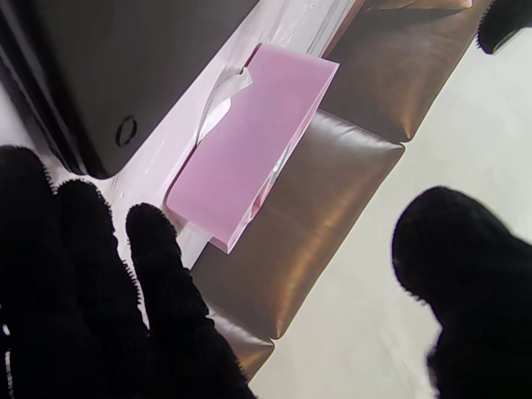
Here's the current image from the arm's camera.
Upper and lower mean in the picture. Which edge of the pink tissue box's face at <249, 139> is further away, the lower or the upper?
Upper.

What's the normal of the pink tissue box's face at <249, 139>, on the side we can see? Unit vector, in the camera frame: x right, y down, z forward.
x=0.04, y=-0.25, z=-0.97

